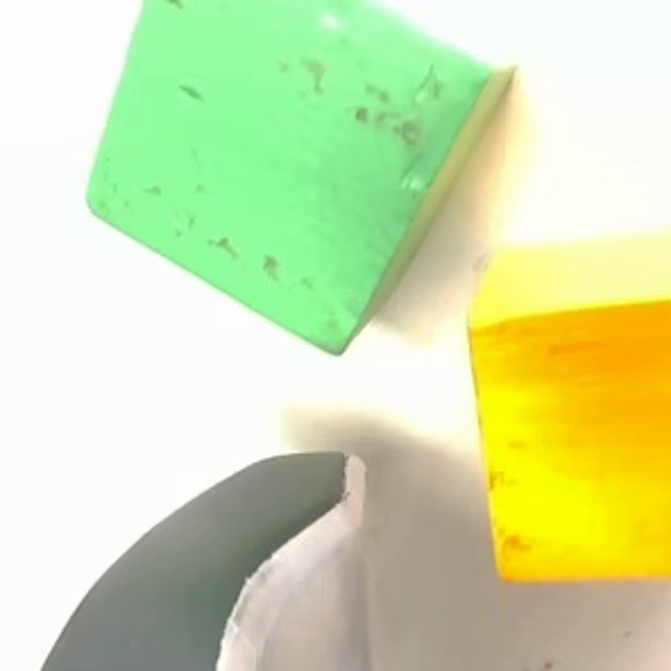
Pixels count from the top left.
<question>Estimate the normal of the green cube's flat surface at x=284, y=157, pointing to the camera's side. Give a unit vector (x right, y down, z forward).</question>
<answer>[-0.24, 0.28, -0.93]</answer>
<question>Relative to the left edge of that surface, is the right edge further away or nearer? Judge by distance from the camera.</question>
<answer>nearer</answer>
